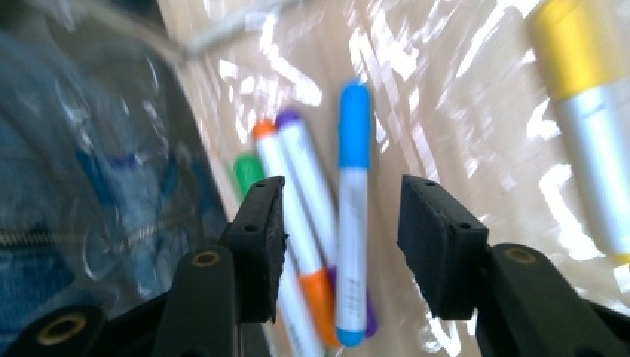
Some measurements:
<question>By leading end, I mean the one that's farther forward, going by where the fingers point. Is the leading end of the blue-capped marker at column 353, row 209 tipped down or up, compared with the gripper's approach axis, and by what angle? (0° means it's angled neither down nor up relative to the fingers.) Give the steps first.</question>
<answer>Ends: upper column 357, row 82; lower column 349, row 346
Axis, lower to upper (right, down, forward): (0.03, -1.00, -0.03)
Fingers: (-0.01, -0.31, 0.95)
Result: up by 74°</answer>
